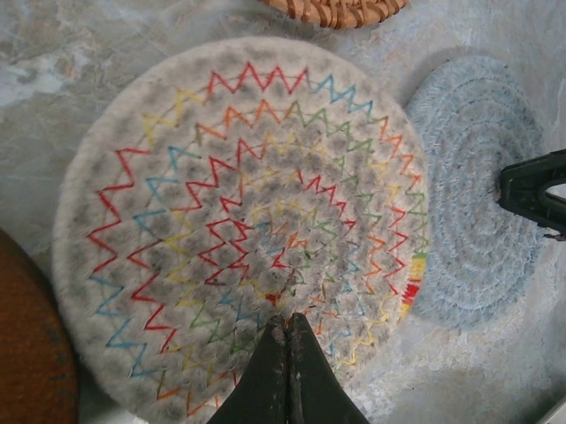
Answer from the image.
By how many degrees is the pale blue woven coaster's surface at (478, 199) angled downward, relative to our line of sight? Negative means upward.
5

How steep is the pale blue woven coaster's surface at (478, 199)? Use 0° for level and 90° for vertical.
1 deg

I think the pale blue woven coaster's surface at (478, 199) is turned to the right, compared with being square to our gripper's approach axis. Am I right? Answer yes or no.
yes

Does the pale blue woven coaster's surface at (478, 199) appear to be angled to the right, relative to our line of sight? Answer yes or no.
yes

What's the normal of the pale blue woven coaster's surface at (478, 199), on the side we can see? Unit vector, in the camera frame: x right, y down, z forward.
[0.48, 0.07, -0.88]

